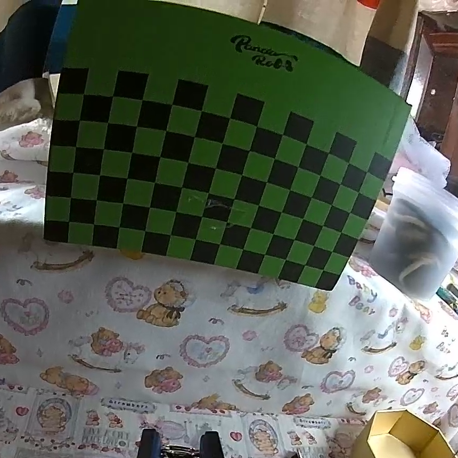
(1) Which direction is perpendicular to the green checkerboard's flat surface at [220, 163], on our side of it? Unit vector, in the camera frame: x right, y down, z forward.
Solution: (0.18, 0.38, -0.91)
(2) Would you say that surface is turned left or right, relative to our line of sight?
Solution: right
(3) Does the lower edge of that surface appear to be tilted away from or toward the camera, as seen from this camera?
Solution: away
